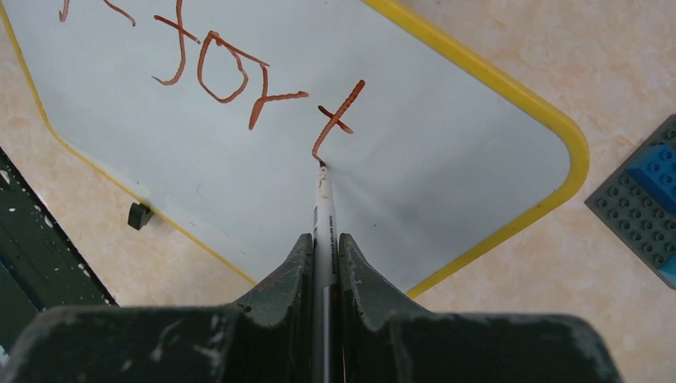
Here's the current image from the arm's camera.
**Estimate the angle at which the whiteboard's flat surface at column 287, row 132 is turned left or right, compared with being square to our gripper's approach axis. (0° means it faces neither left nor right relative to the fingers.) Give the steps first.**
Normal (right, down, forward): (-0.45, 0.60, -0.66)
Fingers: (0.00, -0.76, 0.65)
Result: 27 deg left

